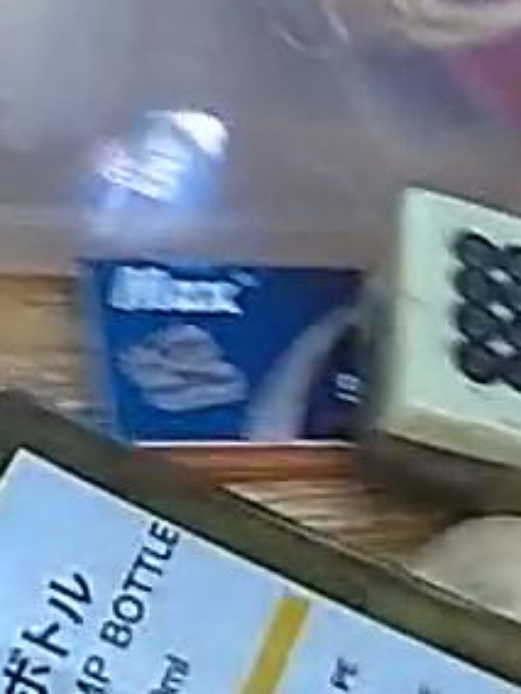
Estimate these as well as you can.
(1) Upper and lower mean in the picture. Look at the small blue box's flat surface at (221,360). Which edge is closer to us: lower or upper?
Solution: Lower
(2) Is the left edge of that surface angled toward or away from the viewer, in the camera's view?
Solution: Toward
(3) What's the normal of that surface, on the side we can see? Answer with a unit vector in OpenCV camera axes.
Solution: x=0.30, y=-0.57, z=-0.77
